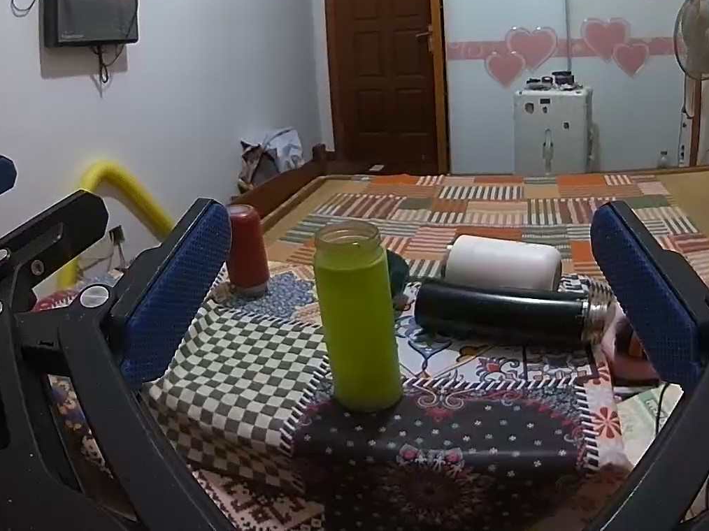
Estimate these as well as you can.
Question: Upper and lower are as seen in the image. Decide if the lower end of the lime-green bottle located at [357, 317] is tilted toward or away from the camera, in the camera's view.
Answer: Away

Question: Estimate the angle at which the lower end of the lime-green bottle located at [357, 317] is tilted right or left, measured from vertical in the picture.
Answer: Right by 8°

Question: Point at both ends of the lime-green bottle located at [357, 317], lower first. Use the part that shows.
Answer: [370, 411] and [345, 222]

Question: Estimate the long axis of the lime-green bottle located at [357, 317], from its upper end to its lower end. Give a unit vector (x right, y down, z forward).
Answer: (0.09, 0.91, 0.40)

